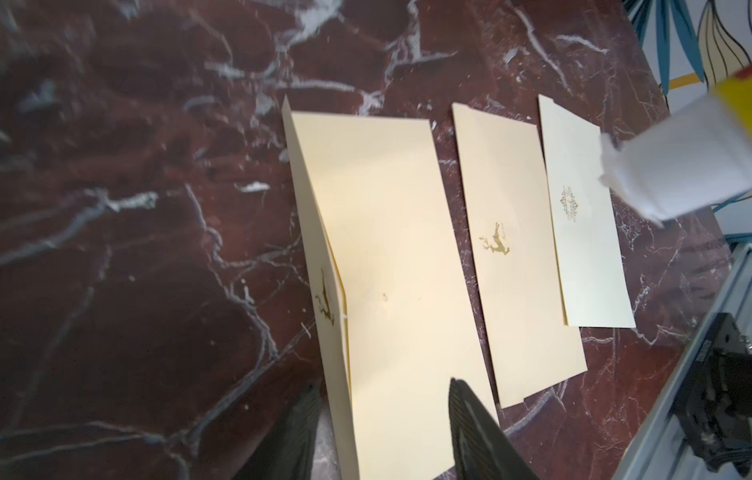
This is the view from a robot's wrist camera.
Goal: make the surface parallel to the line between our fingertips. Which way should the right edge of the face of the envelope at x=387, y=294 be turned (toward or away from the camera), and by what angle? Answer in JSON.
{"turn": "toward", "degrees": 25}
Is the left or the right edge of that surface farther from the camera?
right
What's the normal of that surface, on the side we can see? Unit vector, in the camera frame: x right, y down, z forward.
(0.39, -0.20, -0.90)
